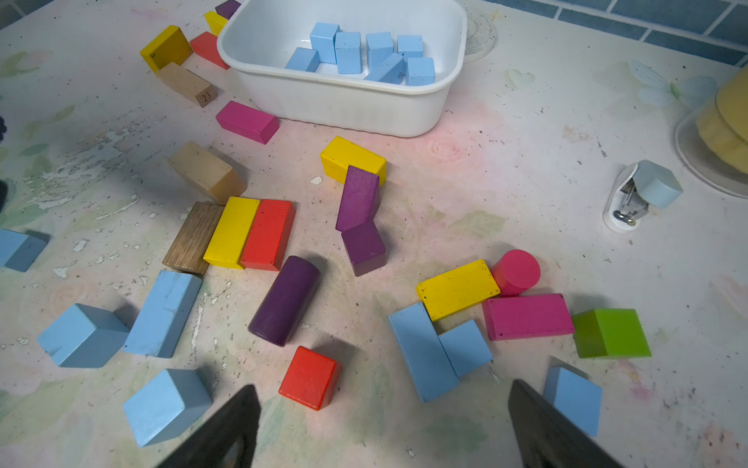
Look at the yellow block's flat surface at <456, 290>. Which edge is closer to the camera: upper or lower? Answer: Lower
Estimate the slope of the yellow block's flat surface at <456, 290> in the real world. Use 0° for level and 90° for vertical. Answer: 2°
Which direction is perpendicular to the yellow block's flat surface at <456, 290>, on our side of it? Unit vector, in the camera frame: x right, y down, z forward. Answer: [-0.04, -0.45, -0.89]
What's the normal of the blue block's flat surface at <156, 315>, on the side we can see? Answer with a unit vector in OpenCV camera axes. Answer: [0.00, -0.43, -0.90]
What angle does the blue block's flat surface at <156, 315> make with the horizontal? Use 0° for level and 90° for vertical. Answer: 2°
